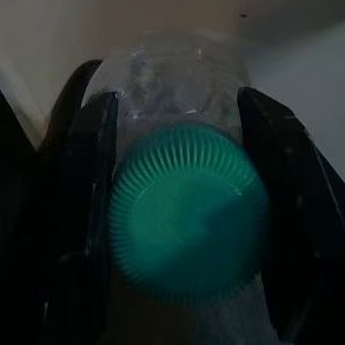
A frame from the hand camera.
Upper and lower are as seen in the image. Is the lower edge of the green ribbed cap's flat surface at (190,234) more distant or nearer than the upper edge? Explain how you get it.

Normal (right, down, forward): (0.01, 0.18, -0.98)
Result: more distant

